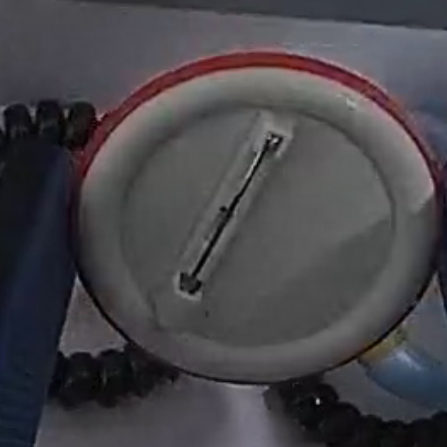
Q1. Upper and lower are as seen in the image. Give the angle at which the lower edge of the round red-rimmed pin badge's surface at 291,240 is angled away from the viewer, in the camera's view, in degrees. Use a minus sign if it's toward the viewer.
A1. 22

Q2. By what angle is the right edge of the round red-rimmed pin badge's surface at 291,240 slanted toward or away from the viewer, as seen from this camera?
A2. 4° away

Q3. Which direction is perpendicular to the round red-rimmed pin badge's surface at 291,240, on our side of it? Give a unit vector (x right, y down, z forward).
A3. (0.00, 0.36, -0.93)

